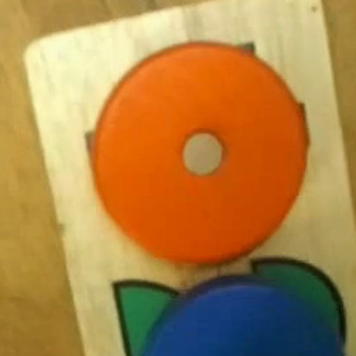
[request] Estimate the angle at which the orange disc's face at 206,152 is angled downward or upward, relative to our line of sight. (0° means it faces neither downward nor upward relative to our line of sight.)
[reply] 3° downward
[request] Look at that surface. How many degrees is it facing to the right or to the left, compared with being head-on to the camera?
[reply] 5° to the right
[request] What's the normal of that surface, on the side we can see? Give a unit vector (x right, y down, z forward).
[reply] [0.06, 0.07, -1.00]
